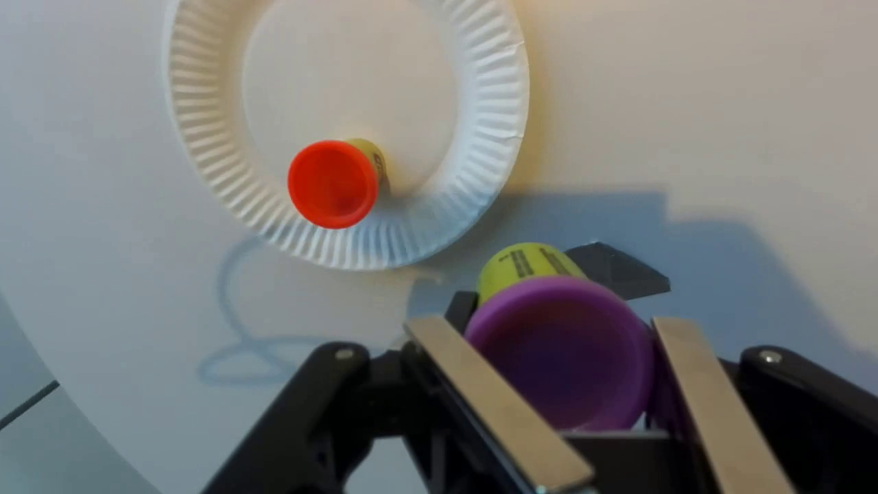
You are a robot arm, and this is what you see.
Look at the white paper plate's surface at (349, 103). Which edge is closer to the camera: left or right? Right
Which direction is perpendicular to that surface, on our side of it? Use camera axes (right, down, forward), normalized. (-0.16, 0.38, -0.91)
